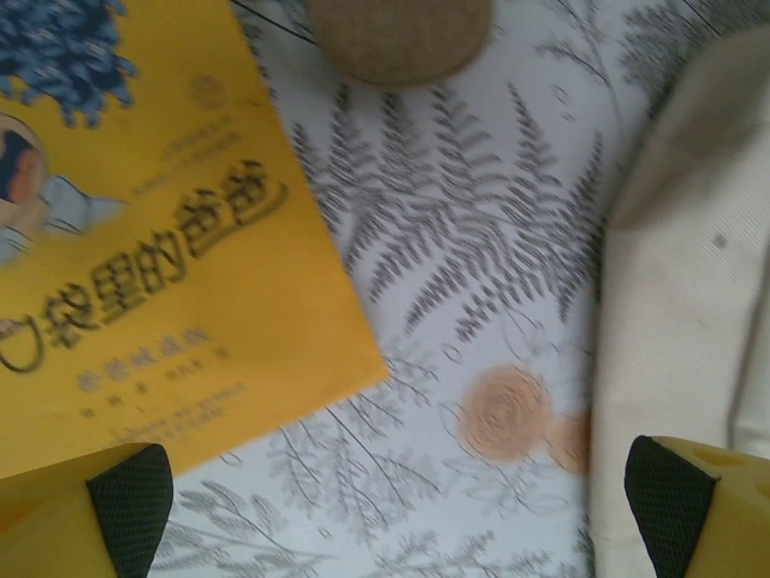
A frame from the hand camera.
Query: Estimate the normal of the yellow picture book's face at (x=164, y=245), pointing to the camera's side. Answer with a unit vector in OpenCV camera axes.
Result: (0.20, 0.12, -0.97)
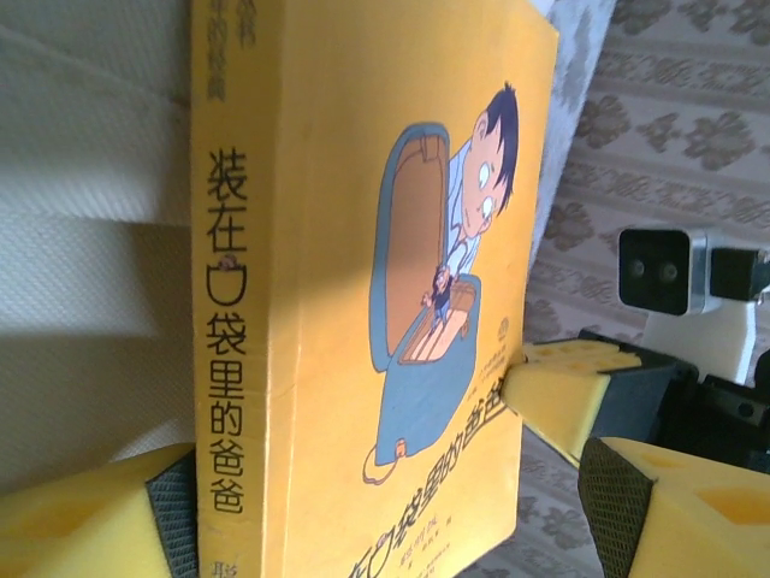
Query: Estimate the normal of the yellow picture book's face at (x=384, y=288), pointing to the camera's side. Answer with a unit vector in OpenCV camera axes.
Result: (0.84, 0.20, -0.51)
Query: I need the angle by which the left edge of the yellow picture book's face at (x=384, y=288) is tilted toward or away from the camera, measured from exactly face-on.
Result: 59 deg toward the camera
